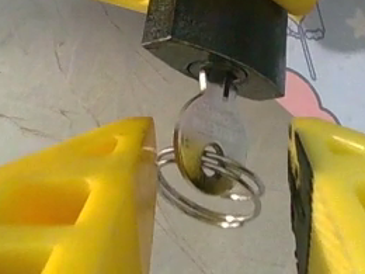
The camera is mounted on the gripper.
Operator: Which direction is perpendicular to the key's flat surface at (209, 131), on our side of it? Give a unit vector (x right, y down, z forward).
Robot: [0.45, 0.03, -0.89]
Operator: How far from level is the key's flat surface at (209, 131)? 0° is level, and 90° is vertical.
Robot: 33°.
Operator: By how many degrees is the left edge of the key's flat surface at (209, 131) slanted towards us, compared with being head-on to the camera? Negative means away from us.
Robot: 30
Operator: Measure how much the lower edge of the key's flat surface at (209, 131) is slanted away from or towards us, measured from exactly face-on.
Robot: 1° away from us.
